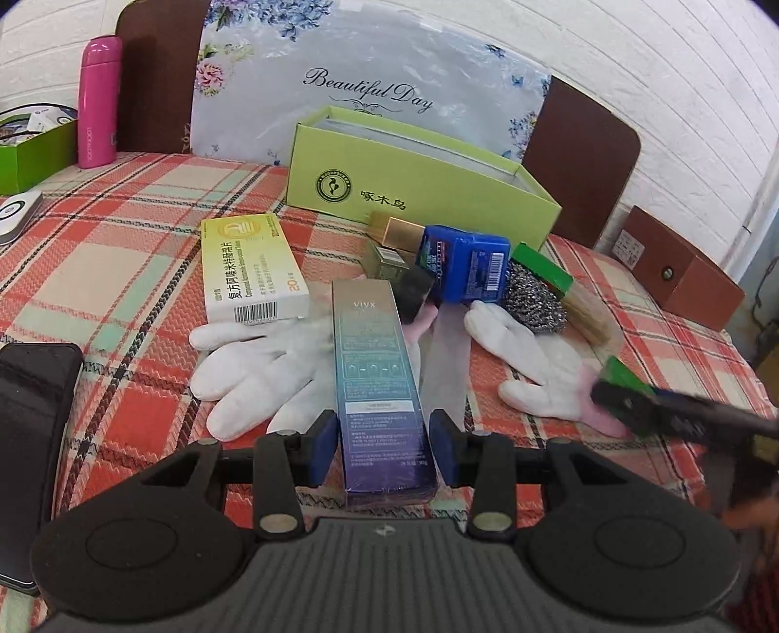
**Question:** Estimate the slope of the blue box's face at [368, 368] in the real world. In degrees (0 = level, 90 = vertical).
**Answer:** 13 deg

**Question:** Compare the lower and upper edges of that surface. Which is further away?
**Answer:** upper

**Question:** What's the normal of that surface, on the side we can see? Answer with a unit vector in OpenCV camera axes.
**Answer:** x=0.05, y=-0.76, z=-0.65

